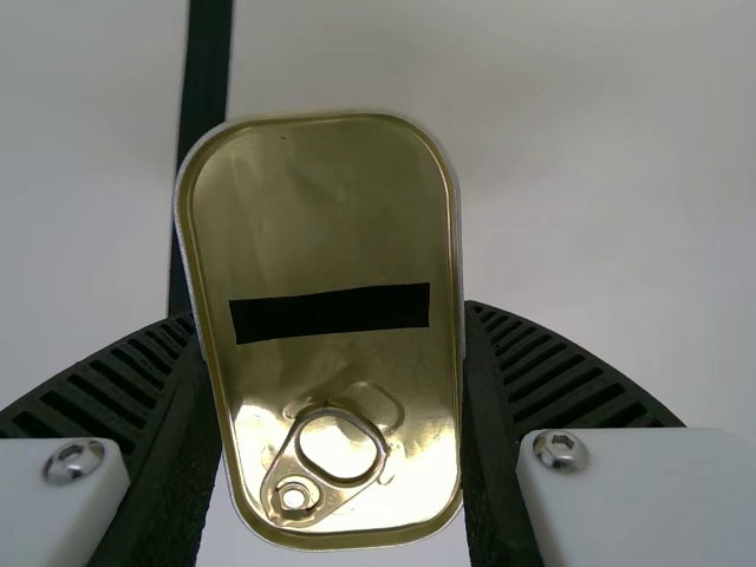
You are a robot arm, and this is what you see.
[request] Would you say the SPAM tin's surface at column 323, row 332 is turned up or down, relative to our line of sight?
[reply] down
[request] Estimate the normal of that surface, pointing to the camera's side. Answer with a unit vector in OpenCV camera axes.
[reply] x=0.03, y=0.17, z=-0.98
